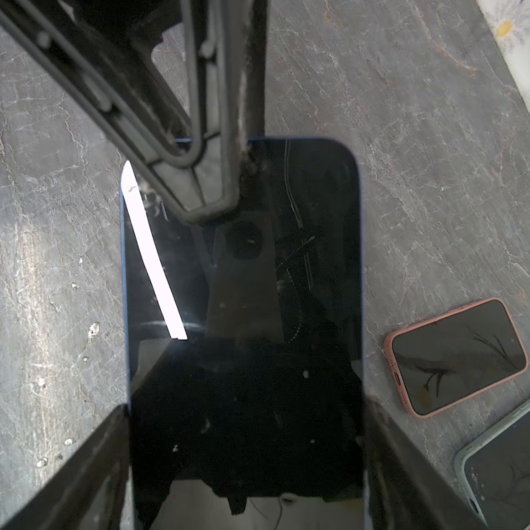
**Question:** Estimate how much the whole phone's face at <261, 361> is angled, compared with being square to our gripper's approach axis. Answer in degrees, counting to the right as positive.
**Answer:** -1

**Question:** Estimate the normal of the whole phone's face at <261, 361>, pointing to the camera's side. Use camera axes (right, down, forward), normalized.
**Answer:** [0.06, 0.03, -1.00]

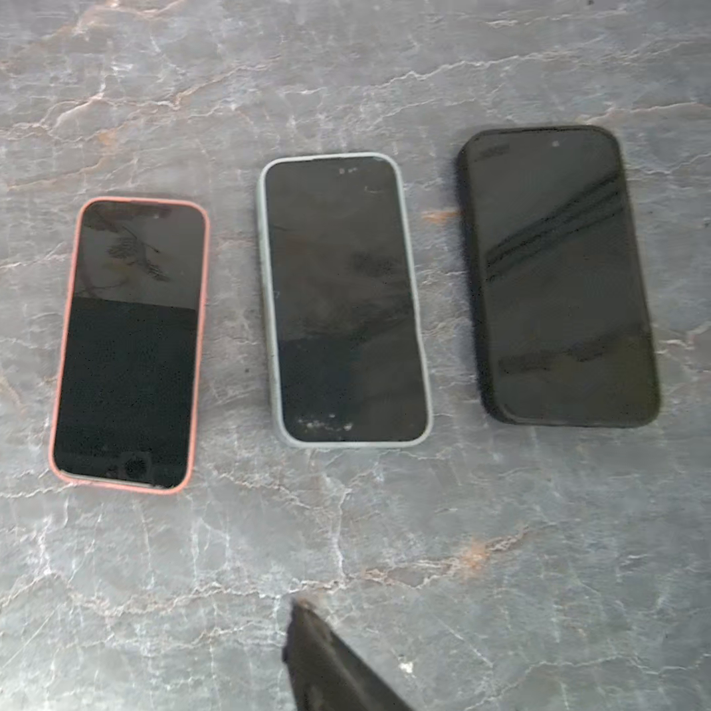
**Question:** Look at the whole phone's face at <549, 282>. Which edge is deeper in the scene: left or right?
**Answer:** Right

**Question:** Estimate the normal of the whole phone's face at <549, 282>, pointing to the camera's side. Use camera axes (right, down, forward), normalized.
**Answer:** [0.41, -0.23, -0.88]

